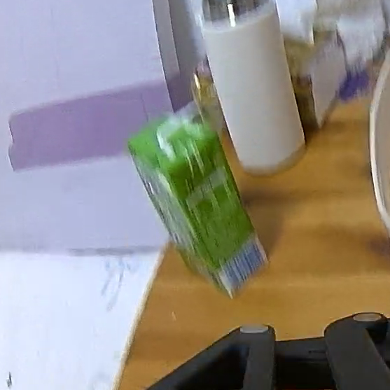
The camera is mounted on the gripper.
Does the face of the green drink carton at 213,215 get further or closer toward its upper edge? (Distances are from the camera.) Closer.
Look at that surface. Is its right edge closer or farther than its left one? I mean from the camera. Farther.
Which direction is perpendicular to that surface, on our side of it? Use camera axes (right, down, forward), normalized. x=0.52, y=0.30, z=-0.80
